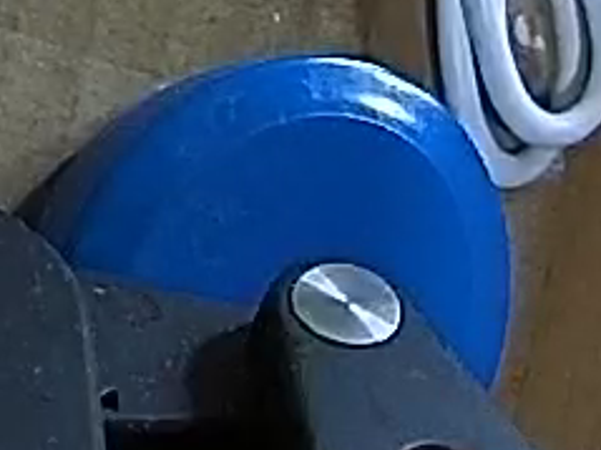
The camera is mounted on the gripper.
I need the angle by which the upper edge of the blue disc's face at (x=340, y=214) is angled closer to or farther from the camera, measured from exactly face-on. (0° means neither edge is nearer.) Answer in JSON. {"direction": "closer", "degrees": 2}
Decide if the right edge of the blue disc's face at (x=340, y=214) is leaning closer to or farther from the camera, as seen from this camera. Farther.
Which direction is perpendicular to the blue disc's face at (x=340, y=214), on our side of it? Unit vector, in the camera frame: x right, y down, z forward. (0.51, 0.04, -0.86)
